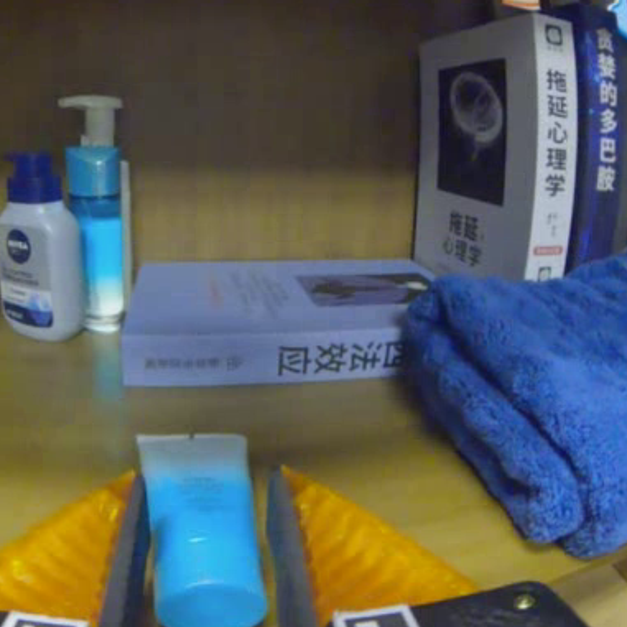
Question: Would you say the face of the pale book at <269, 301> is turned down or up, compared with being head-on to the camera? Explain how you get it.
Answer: Normal (right, down, forward): x=0.07, y=-0.92, z=-0.37
Result: up

